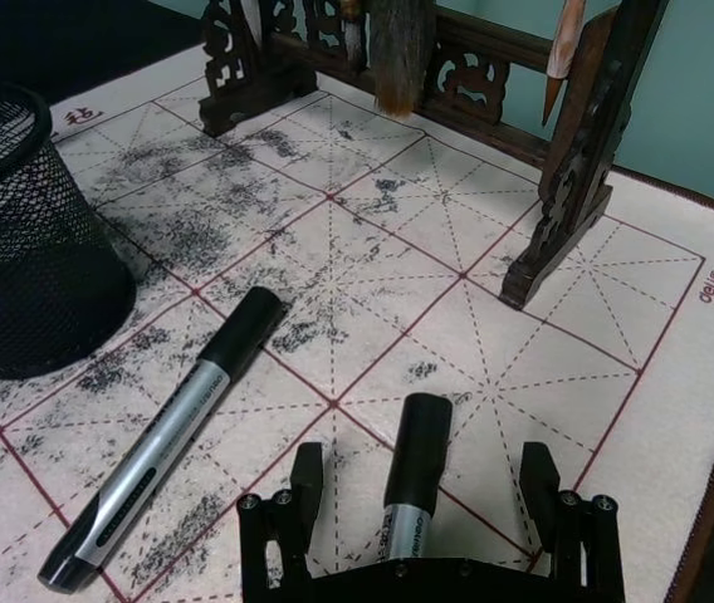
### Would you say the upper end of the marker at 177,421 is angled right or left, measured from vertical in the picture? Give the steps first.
Ends: upper 274,294; lower 50,587
Result: Right.

